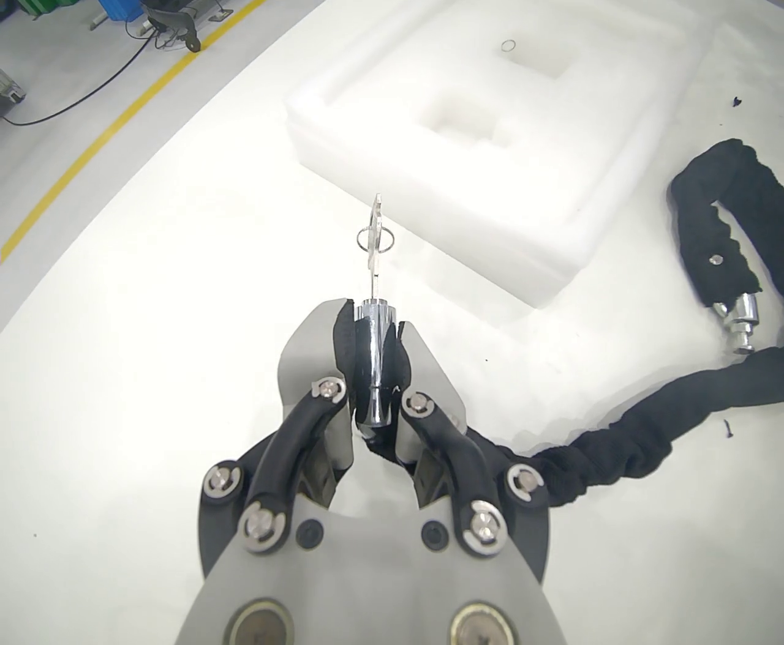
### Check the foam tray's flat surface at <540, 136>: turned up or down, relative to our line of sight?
up

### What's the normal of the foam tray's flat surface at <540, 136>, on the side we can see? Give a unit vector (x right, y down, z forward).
[-0.04, -0.36, -0.93]

